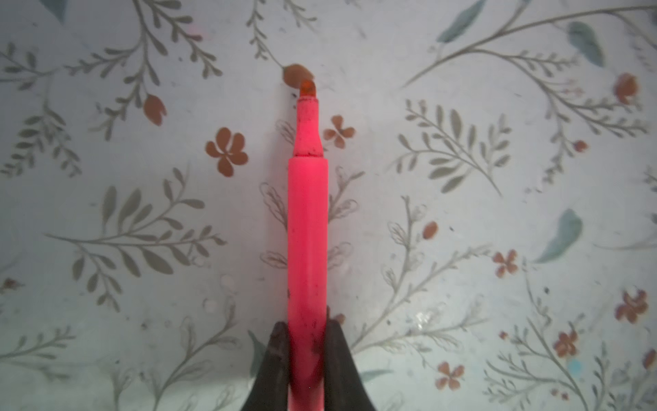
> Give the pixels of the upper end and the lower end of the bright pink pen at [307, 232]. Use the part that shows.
[308, 80] and [304, 410]
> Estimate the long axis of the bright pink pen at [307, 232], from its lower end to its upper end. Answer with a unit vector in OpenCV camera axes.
[0.01, -1.00, -0.05]
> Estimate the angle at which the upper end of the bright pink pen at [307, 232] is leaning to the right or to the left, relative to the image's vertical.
1° right.
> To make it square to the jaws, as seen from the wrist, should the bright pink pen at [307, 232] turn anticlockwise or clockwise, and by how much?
Turn it 1° anticlockwise.
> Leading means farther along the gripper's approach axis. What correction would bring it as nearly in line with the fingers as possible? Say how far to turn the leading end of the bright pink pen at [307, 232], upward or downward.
Turn it 66° down.
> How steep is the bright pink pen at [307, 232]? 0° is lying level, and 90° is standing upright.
3°.
